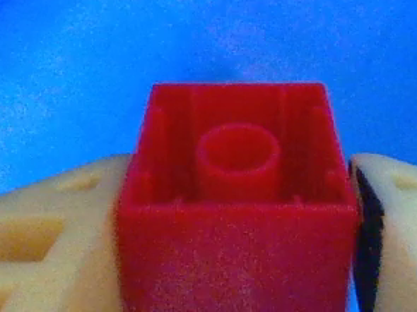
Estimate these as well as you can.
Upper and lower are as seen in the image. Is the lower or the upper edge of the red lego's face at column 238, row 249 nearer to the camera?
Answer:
the upper edge
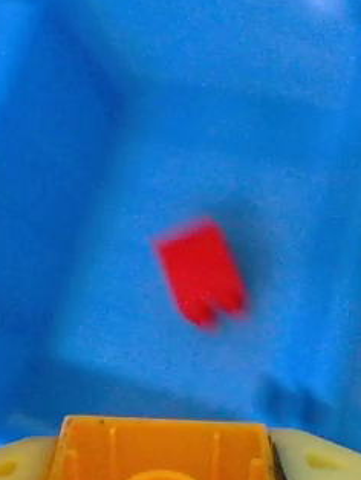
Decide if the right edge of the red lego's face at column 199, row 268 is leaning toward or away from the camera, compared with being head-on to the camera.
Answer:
toward the camera
